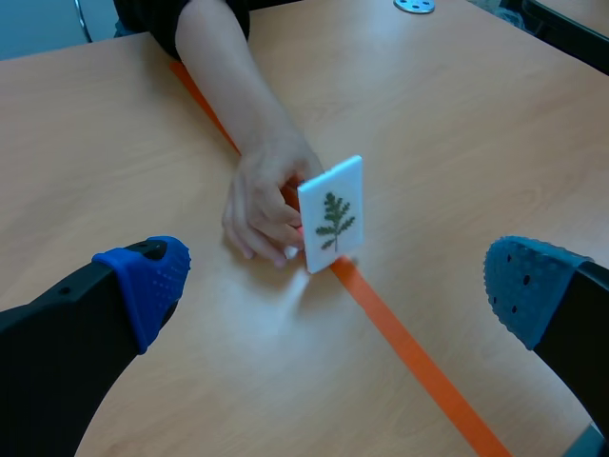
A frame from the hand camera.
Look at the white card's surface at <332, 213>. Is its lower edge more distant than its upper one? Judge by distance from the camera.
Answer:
Yep
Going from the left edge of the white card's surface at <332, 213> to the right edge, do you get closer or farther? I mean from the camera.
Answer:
Farther
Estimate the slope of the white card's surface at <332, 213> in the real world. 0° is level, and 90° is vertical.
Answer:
74°
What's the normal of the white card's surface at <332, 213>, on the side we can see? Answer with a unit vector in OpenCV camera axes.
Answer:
x=0.57, y=0.51, z=-0.65
